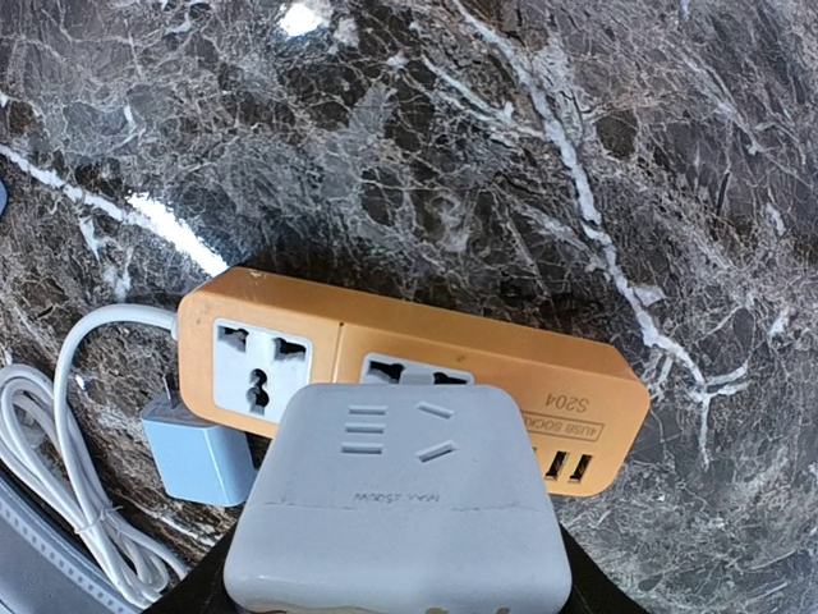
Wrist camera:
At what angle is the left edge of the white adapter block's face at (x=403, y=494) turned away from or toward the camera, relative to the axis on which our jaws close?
2° toward the camera

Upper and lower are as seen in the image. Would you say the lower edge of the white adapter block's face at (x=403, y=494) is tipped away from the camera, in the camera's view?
no

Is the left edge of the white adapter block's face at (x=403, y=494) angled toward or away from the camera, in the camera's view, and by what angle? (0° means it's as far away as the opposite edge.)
3° toward the camera

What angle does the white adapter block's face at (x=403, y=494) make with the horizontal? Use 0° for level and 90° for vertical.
85°

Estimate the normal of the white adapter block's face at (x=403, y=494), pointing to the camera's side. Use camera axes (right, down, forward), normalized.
x=0.04, y=-0.91, z=-0.42

